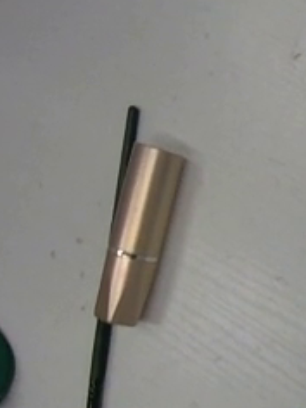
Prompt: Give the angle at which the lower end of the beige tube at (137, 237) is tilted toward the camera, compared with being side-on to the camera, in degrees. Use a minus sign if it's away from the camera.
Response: -4

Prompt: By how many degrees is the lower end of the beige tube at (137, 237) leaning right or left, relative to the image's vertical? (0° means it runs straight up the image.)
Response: 14 deg left

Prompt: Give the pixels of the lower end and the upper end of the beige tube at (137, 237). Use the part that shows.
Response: (116, 324) and (159, 149)

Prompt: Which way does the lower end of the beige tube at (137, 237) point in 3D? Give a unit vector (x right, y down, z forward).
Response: (-0.25, 0.97, 0.03)

